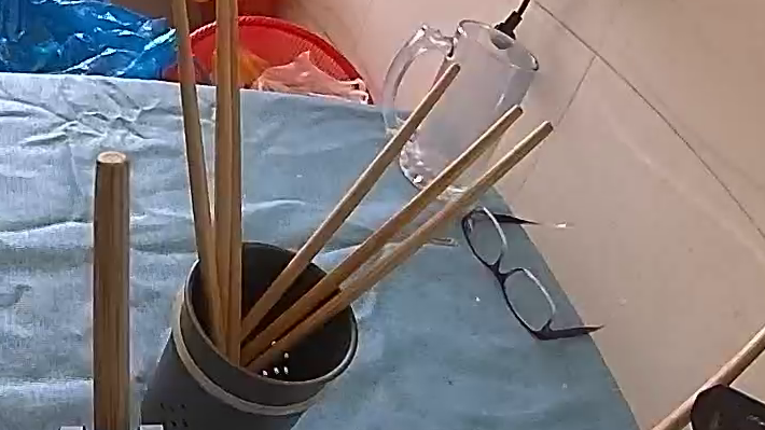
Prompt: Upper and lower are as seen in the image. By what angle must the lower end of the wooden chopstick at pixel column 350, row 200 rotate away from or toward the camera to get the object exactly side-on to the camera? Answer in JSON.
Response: {"turn": "none", "degrees": 0}

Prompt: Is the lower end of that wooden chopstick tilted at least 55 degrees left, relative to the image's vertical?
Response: No

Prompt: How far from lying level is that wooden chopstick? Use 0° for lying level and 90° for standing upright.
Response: 55 degrees

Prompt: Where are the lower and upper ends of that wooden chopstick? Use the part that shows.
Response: column 238, row 333 and column 457, row 64

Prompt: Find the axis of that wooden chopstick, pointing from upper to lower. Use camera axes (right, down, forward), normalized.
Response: (-0.65, 0.76, -0.02)

